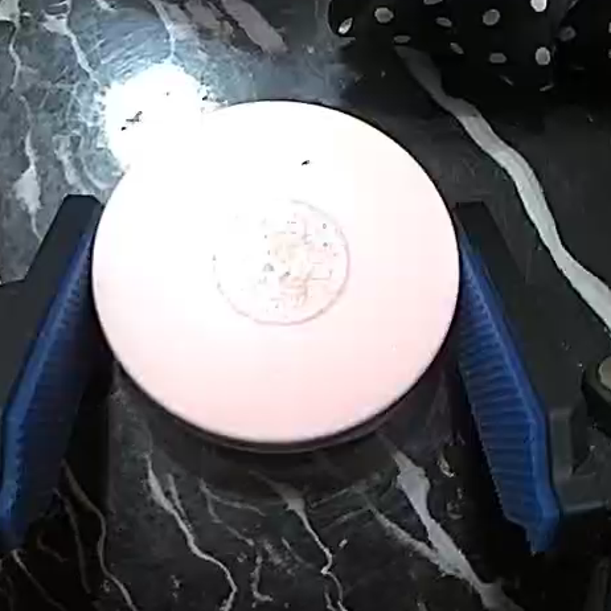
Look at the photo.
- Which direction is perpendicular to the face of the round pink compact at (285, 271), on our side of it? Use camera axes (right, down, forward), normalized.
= [0.06, -0.26, -0.96]
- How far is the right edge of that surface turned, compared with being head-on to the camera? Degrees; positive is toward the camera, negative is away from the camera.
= -2
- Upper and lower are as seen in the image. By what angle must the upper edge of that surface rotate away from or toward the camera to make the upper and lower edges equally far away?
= turn it 18 deg toward the camera
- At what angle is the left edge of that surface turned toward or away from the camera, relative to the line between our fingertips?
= 0 deg
